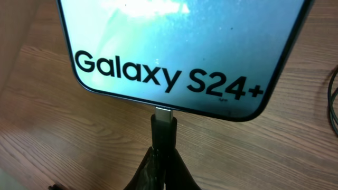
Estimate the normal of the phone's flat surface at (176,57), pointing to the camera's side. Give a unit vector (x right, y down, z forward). (-0.19, 0.45, -0.87)
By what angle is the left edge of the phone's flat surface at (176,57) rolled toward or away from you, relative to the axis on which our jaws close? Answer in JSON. {"direction": "away", "degrees": 11}
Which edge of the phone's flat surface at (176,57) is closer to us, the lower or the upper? upper
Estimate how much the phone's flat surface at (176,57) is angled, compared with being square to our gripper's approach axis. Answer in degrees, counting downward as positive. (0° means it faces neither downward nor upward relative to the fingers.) 3
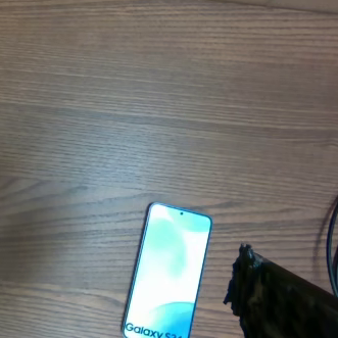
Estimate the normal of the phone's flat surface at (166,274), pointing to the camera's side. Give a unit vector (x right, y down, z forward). (0.32, -0.07, -0.94)
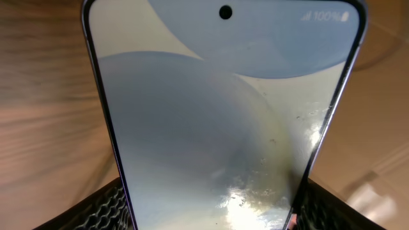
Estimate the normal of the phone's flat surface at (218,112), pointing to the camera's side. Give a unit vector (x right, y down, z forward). (-0.02, 0.47, -0.88)
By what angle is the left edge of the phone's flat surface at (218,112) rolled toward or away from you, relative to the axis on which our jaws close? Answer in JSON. {"direction": "away", "degrees": 1}
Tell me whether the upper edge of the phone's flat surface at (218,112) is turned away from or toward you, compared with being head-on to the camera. toward
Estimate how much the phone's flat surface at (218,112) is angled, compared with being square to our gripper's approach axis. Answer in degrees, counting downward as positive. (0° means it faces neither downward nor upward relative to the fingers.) 2
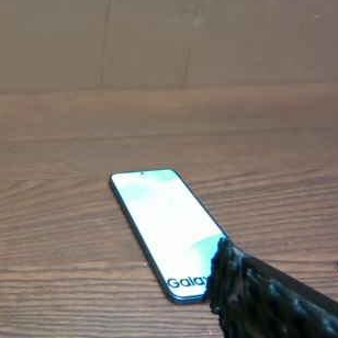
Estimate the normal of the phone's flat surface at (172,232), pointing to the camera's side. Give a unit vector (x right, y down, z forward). (0.17, -0.81, -0.56)
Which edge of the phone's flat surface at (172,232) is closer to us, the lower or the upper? lower
